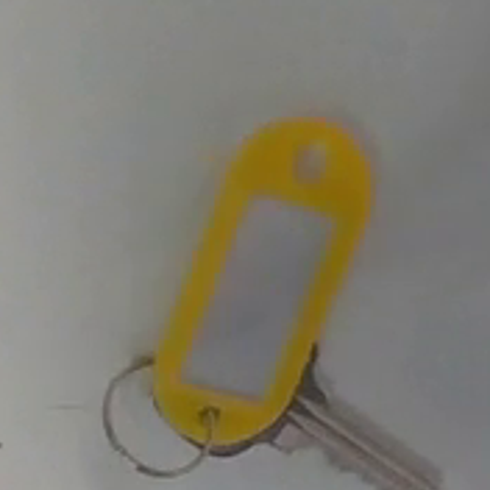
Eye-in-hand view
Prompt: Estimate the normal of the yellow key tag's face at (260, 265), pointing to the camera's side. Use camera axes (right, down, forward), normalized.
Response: x=0.26, y=0.31, z=-0.92

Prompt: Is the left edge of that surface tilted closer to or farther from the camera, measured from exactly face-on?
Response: closer to the camera

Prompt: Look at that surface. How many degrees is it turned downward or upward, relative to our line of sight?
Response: downward by 20°

